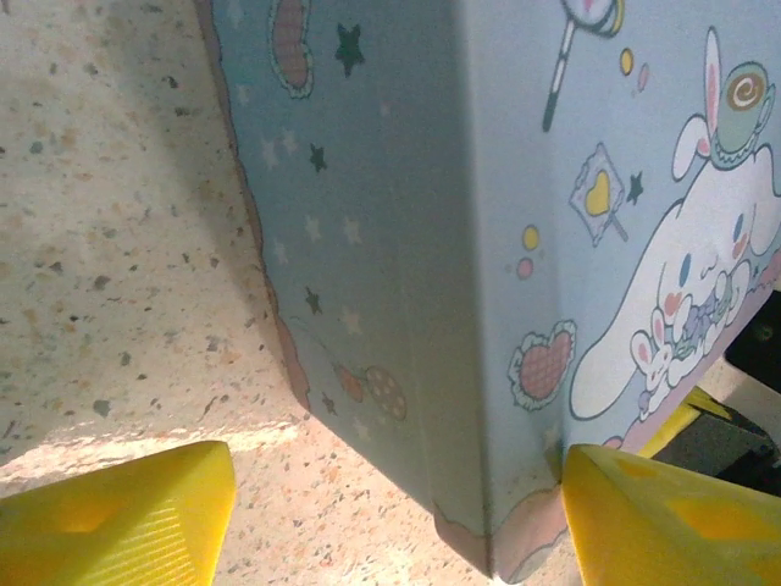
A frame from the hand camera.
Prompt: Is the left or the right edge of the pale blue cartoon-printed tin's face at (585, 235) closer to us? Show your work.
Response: Normal (right, down, forward): [0.64, 0.25, -0.73]
Result: The left edge.

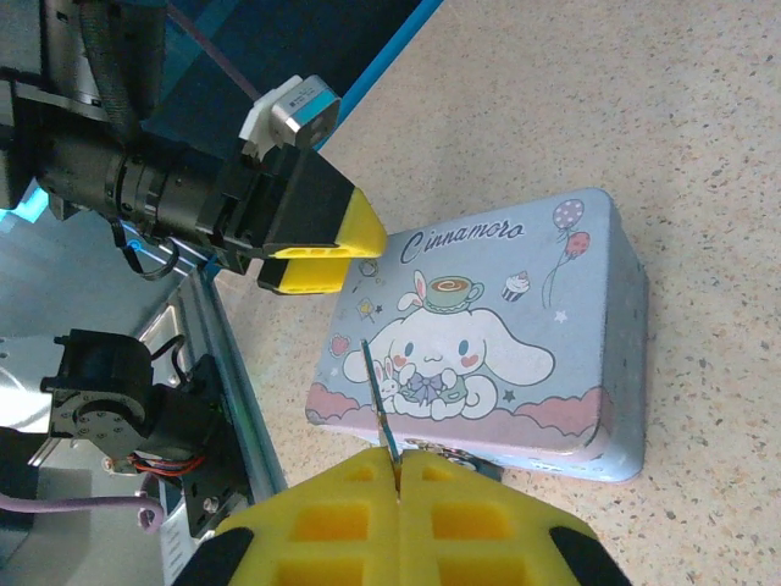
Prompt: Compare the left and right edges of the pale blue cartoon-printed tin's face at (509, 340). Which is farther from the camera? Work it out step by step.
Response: Normal (right, down, forward): [-0.62, -0.45, -0.64]
Result: The left edge.

